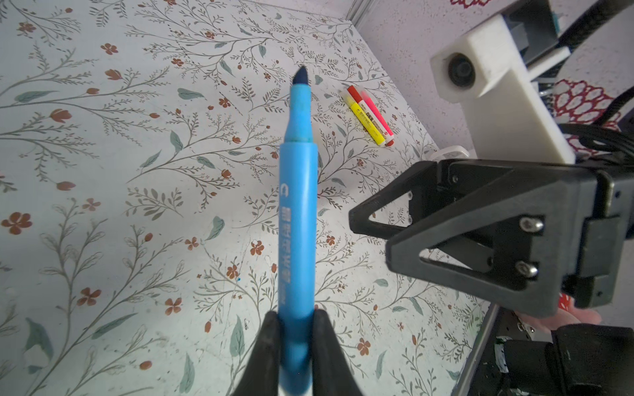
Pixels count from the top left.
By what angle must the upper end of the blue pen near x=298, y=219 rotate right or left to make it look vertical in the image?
Turn it 1 deg left
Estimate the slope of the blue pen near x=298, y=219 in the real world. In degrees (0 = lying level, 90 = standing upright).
28 deg
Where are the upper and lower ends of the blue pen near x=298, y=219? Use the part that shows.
x=299, y=66 and x=295, y=395
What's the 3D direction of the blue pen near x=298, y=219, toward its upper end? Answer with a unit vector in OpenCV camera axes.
x=0.02, y=-1.00, z=-0.07
